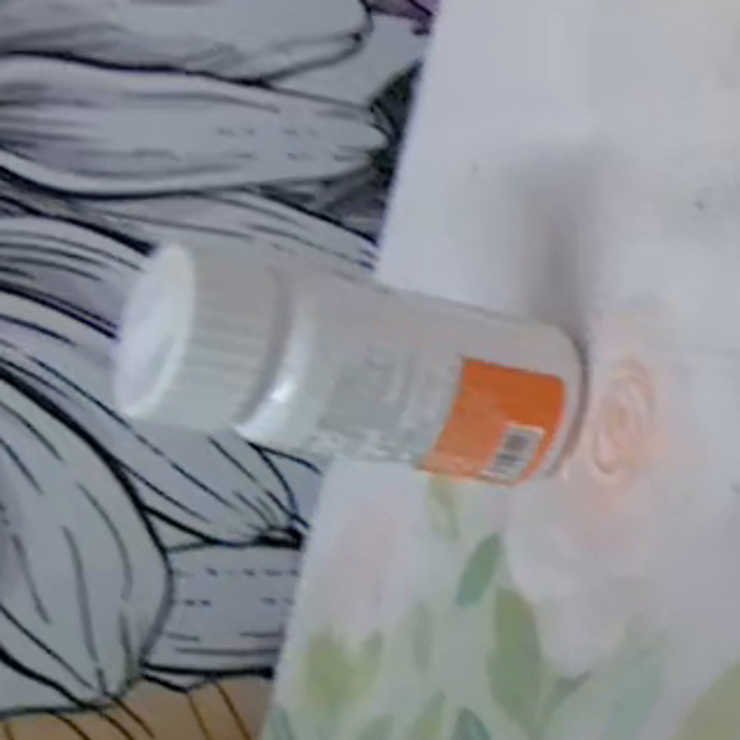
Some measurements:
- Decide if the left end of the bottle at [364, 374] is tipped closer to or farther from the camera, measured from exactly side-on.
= closer
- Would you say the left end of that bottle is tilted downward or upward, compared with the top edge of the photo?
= up
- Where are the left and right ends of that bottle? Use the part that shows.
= [118, 319] and [575, 421]
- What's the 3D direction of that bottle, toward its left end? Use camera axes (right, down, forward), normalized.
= x=-0.93, y=-0.24, z=-0.29
